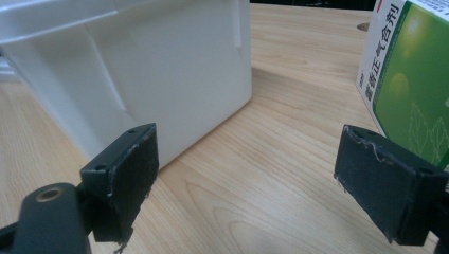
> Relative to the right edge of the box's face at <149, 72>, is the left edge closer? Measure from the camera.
Yes
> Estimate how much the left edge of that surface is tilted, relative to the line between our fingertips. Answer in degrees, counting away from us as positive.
-47
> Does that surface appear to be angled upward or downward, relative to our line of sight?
Down
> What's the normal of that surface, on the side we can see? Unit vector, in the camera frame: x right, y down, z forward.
x=0.73, y=0.38, z=-0.56
